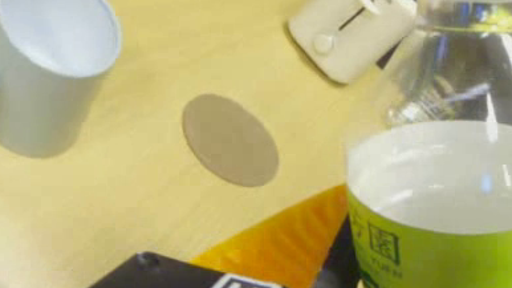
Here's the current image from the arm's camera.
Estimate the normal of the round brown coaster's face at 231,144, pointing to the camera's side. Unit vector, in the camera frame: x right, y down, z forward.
x=0.57, y=-0.52, z=-0.63
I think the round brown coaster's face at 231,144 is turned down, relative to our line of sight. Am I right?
nope
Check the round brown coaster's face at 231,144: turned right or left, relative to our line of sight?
right
